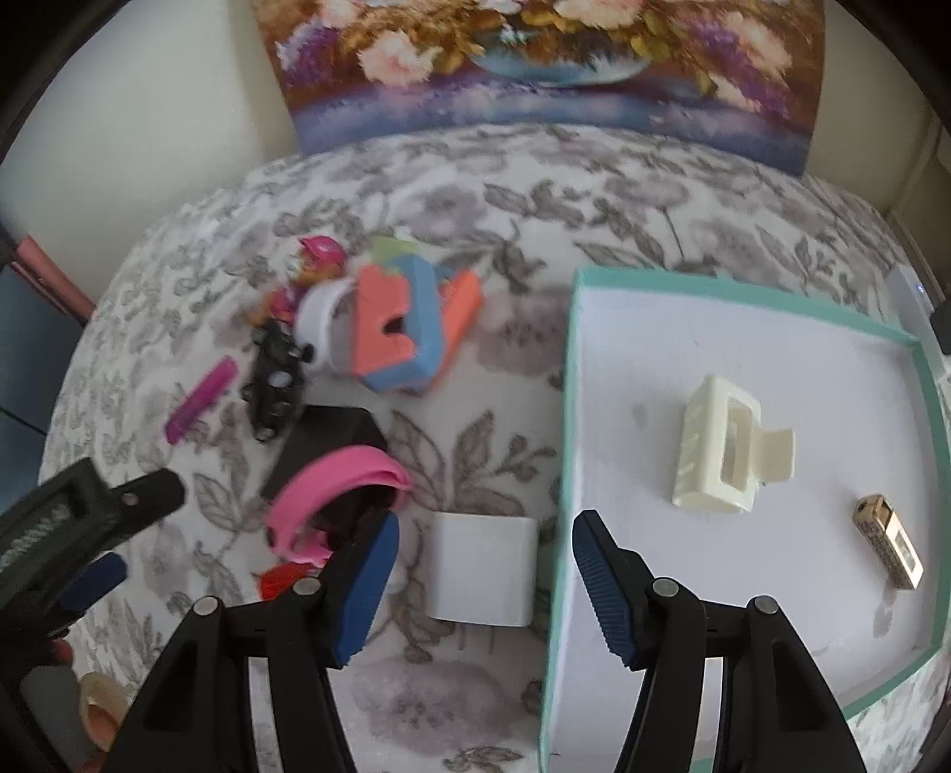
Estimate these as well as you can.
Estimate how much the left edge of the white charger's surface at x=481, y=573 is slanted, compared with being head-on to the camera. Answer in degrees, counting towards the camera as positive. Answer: -6
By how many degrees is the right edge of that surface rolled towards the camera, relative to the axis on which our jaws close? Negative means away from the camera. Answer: 7
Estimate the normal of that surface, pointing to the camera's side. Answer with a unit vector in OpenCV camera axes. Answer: x=-0.13, y=-0.40, z=-0.91
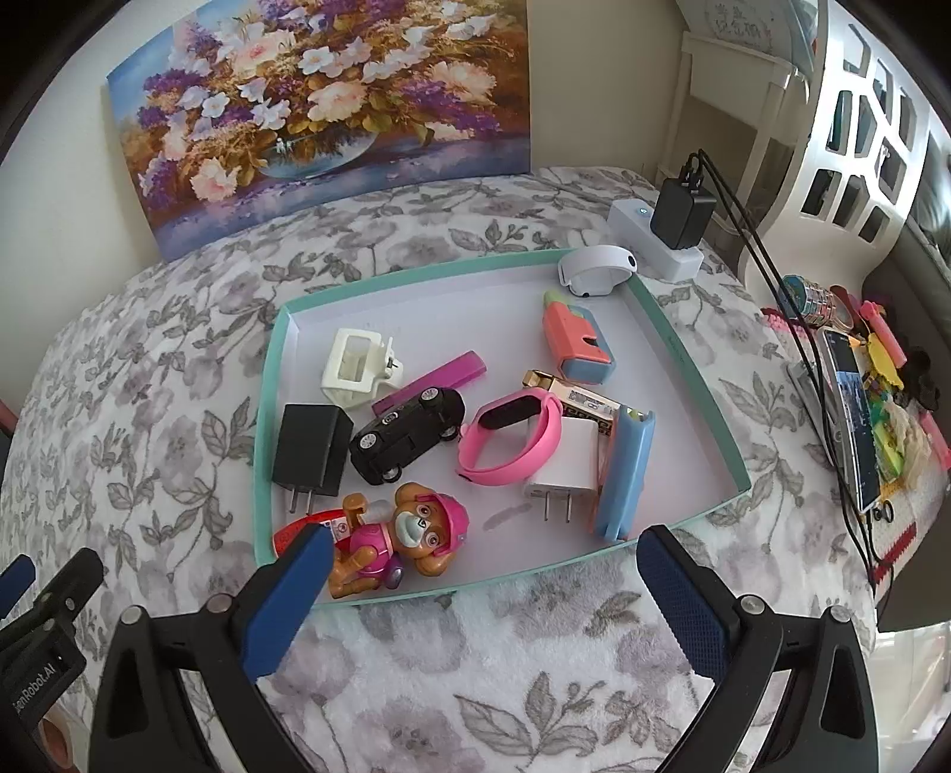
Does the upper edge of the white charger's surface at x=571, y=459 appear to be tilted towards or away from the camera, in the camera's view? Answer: Away.
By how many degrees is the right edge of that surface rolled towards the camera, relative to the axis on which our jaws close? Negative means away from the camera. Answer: -2
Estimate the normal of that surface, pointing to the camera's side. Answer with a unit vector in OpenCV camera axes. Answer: x=0.02, y=-0.52, z=-0.85
